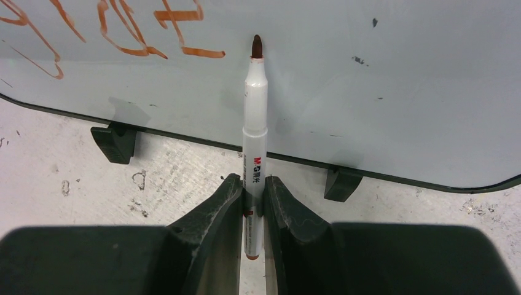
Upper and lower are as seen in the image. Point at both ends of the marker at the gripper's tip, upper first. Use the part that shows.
(257, 35) and (252, 259)

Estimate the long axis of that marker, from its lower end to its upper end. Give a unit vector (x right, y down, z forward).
(0.03, -0.82, -0.58)

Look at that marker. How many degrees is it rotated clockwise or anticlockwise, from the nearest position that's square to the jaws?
1° clockwise

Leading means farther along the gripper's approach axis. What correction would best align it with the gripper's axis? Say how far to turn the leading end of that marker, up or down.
turn it 75° down

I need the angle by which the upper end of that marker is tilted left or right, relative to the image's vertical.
1° right

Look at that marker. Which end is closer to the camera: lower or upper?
the upper end

